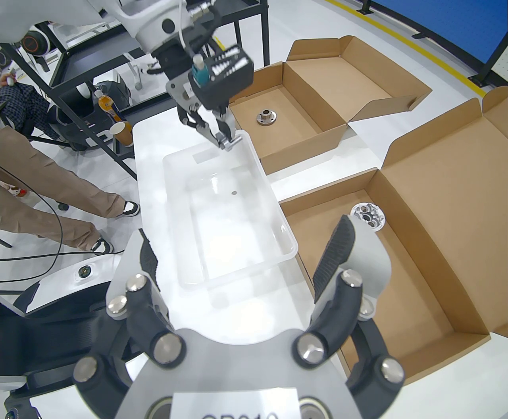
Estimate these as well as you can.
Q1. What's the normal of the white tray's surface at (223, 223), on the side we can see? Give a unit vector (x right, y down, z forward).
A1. (-0.10, -0.40, -0.91)

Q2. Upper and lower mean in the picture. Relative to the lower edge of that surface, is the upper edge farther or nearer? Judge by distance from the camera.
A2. Farther

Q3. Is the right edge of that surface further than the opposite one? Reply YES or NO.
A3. NO

